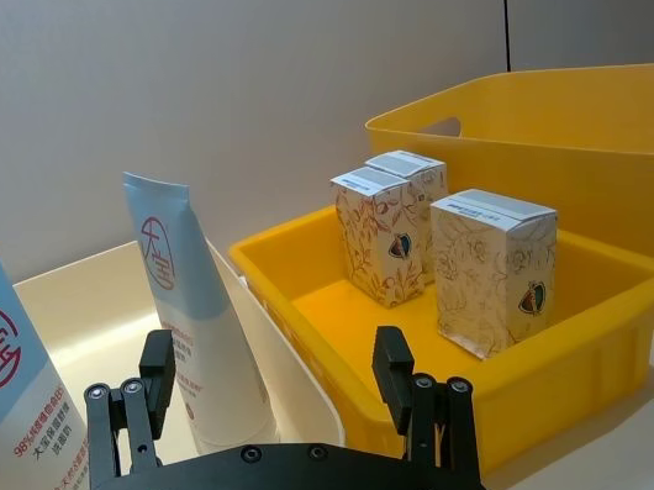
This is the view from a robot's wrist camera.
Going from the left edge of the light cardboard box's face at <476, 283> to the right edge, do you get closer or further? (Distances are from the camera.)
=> closer
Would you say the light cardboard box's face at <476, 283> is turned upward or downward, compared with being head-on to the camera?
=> down
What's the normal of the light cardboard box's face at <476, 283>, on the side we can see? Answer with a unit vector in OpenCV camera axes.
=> [-0.86, 0.34, -0.39]
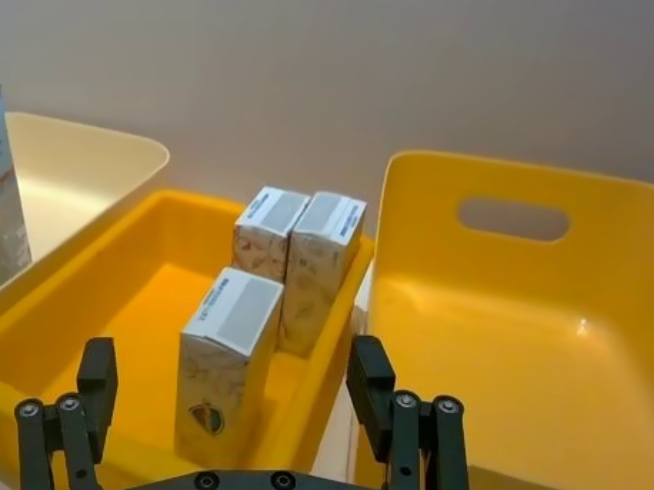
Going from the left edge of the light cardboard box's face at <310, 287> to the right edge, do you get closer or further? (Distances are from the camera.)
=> closer
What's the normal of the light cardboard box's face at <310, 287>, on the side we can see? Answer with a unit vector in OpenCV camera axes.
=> [-0.25, 0.48, -0.84]
